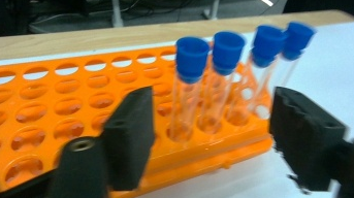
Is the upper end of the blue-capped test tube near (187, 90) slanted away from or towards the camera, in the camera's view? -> towards
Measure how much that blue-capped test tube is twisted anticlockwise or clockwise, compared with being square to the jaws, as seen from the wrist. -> clockwise by 8°
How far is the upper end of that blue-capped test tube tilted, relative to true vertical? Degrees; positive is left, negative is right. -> -1
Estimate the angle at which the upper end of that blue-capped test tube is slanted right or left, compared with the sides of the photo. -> right by 9°
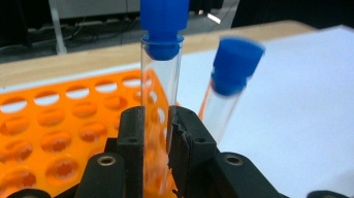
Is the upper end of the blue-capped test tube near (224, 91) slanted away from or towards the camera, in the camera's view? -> towards
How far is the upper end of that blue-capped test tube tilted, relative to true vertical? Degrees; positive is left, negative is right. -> -3
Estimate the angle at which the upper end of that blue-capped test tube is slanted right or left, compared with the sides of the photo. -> right by 21°
